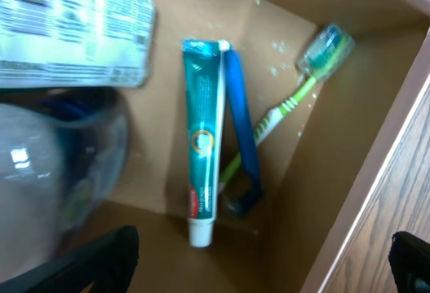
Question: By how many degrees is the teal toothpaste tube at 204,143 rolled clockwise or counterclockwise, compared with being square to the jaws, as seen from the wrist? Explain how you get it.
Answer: Ends: upper 207,38; lower 202,246
Axis, lower to upper (right, down, forward): [0.03, -1.00, -0.06]
Fingers: [0.16, -0.44, 0.88]
Result: clockwise by 2 deg

